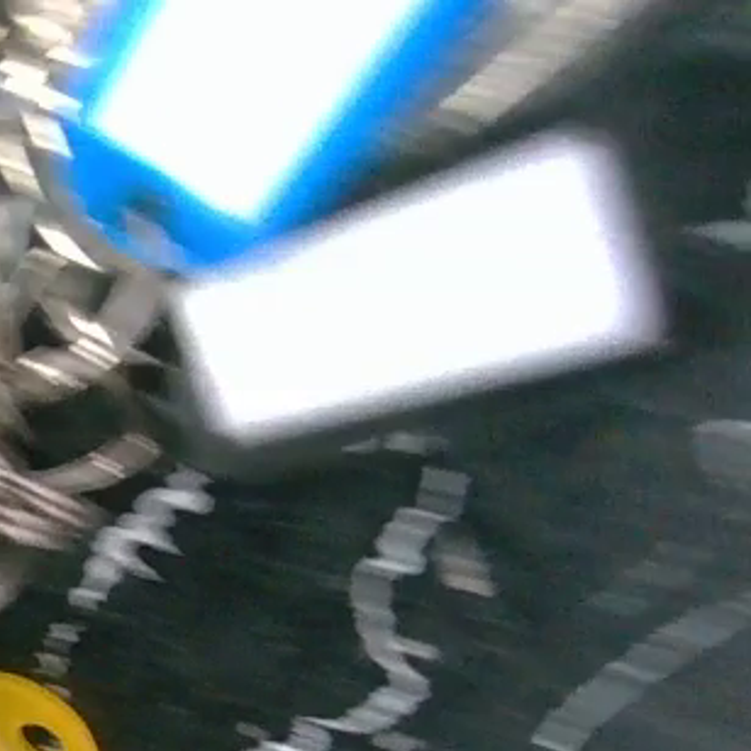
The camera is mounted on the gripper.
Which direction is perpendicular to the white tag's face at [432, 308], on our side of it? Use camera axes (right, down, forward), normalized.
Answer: (-0.14, 0.32, -0.94)
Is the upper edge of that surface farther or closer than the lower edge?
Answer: closer
